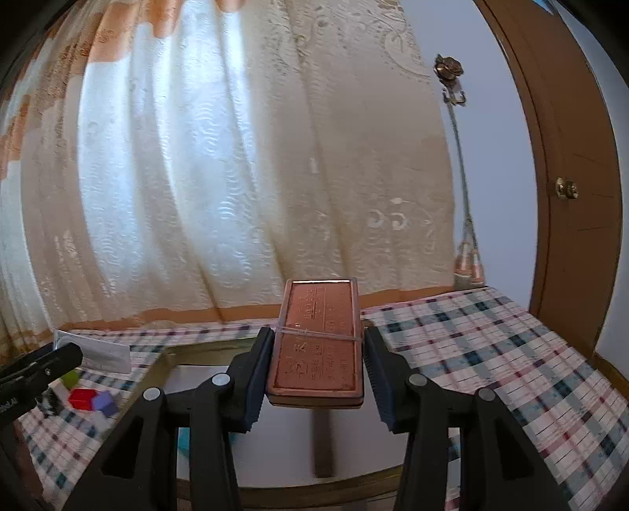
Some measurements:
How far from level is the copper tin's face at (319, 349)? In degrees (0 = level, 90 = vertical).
23 degrees

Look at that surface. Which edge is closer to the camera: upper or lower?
Lower

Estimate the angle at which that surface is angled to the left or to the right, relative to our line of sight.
Left by 4 degrees

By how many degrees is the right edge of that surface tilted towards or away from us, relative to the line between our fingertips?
Towards by 4 degrees

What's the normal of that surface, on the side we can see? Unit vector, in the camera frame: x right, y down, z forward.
[-0.08, -0.80, -0.60]

